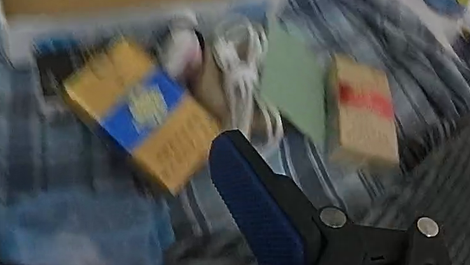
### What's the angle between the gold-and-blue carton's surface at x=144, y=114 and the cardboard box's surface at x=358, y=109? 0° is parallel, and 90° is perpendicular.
17 deg

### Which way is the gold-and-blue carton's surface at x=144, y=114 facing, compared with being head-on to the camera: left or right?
right

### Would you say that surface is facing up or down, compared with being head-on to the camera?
up

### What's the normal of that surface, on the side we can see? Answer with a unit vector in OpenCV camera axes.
(0.42, -0.28, -0.86)

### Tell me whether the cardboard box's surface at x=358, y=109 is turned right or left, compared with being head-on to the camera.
right

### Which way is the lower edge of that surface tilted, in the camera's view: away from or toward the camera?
toward

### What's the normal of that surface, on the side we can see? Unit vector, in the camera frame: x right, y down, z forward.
(0.32, -0.54, -0.78)

